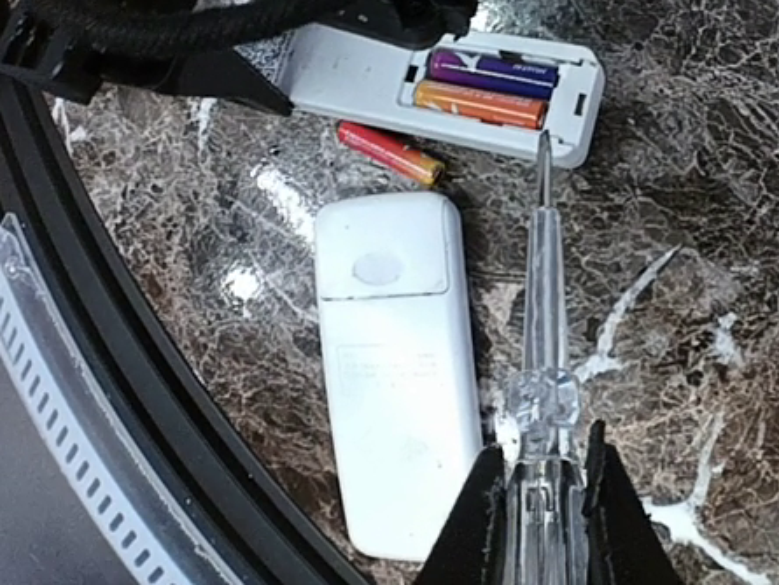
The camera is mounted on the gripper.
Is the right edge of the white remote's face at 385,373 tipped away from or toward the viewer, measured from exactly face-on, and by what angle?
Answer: toward the viewer by 23°
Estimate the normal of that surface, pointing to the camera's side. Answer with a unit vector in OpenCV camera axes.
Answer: (-0.38, 0.05, -0.93)
